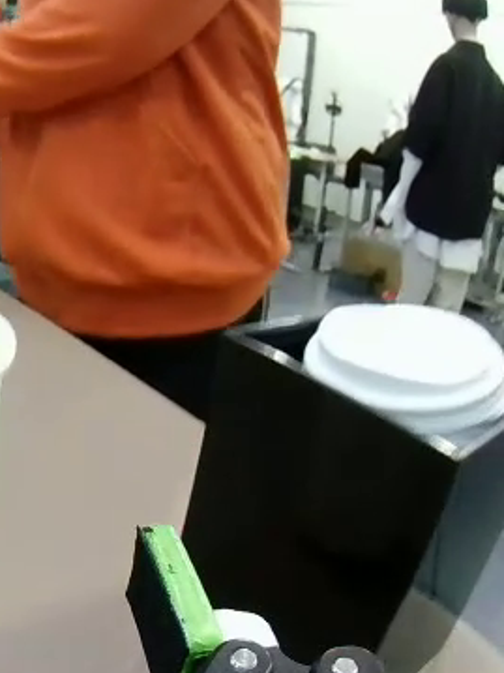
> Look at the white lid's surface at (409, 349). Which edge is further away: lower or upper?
upper
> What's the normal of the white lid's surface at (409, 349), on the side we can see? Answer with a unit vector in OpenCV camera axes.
x=0.05, y=-0.92, z=-0.40
